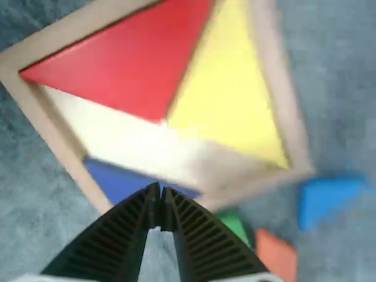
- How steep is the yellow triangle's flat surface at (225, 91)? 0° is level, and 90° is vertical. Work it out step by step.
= Normal (right, down, forward): x=0.05, y=0.42, z=-0.91
Up: x=0.03, y=0.42, z=-0.91
Result: 1 degree
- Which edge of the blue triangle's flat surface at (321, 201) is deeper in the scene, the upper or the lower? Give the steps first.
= Normal (right, down, forward): x=0.04, y=0.39, z=-0.92
Result: The lower edge
